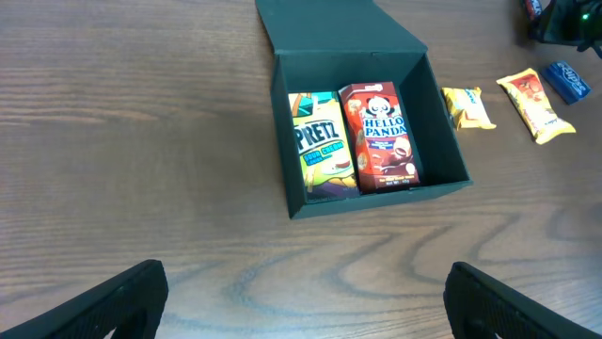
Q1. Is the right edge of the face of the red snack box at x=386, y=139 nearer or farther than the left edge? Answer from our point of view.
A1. Farther

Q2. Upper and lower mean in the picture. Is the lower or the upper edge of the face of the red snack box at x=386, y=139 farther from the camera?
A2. Upper

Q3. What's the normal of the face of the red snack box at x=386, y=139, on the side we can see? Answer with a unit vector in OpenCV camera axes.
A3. [0.16, -0.30, -0.94]

